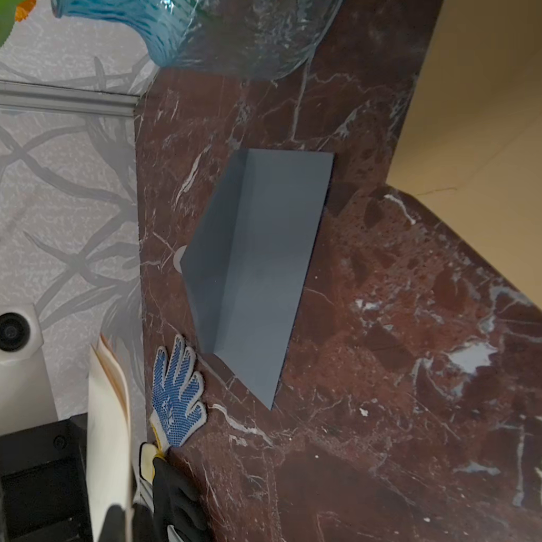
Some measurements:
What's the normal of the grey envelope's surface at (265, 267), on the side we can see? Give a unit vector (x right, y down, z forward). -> (-0.77, 0.01, -0.64)
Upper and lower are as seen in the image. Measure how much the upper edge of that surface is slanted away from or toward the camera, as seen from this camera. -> 1 deg toward
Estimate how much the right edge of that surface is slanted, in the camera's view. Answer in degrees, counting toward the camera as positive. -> 51
